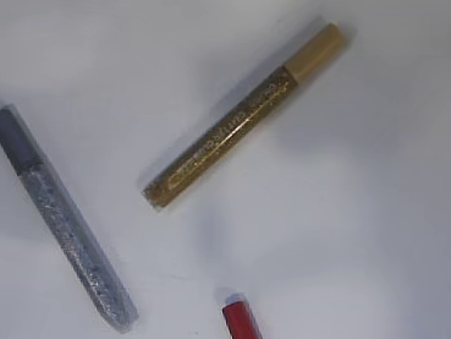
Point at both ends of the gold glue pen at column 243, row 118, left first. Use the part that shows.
column 151, row 202 and column 339, row 29
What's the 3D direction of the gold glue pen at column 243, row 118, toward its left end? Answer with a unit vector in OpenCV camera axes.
(-0.74, 0.67, 0.06)
